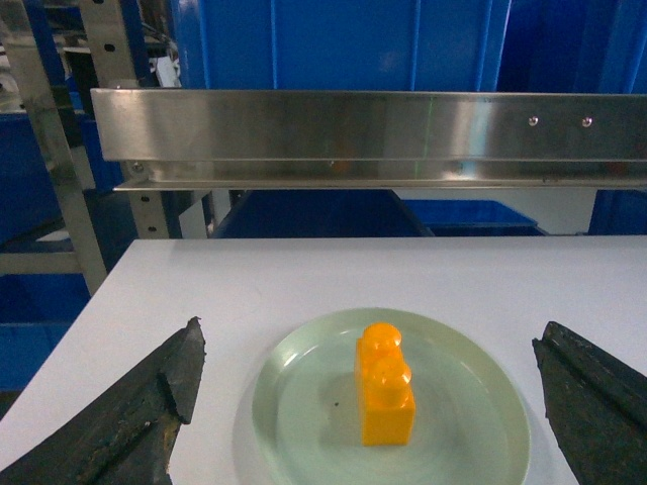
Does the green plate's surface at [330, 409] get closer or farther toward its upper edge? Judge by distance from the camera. farther
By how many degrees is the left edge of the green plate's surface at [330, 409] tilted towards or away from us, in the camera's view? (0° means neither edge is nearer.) 1° towards us
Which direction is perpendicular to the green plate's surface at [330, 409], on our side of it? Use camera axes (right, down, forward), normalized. (0.01, -0.86, -0.51)
